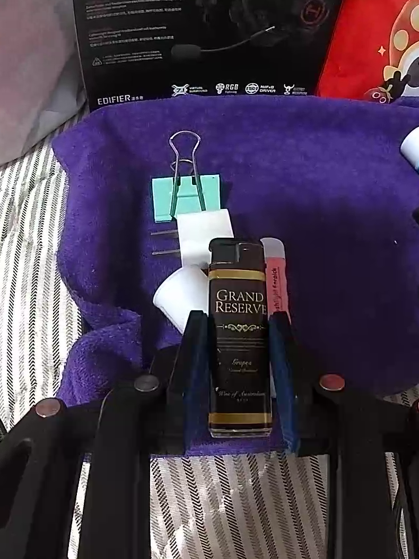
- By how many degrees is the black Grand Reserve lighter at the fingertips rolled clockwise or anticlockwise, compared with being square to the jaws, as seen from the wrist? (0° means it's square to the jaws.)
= anticlockwise by 1 deg
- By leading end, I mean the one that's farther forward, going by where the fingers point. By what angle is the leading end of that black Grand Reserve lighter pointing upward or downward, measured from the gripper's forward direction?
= up by 46 deg
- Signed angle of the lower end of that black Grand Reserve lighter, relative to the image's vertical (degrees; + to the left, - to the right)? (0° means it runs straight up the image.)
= -1
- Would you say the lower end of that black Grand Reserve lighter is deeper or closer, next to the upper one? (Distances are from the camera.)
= closer
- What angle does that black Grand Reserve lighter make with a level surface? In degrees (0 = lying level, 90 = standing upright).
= 3 deg
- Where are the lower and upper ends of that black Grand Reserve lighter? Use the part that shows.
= (241, 437) and (237, 238)
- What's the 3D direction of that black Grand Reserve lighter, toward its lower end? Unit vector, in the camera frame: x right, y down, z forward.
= x=-0.02, y=0.93, z=-0.36
